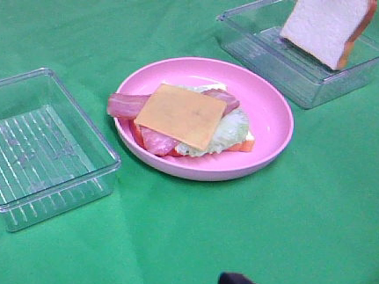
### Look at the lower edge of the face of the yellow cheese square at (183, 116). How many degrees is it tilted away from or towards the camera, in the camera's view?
39 degrees towards the camera

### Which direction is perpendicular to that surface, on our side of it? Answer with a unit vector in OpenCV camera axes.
(0.13, -0.58, -0.80)

